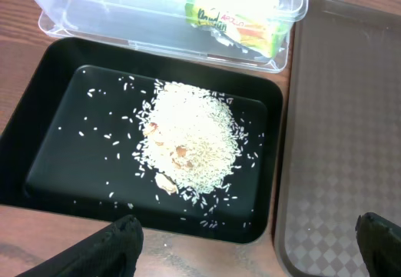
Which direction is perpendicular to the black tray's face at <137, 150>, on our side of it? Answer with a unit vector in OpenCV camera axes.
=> [-0.04, -0.30, -0.95]
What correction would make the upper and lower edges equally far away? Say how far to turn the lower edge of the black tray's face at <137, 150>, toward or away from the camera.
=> turn it away from the camera by 16 degrees
